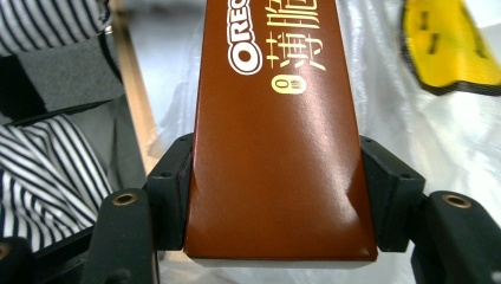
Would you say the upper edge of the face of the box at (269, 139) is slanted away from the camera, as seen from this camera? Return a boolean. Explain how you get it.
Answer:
Normal (right, down, forward): x=0.01, y=-0.35, z=-0.94
Result: True
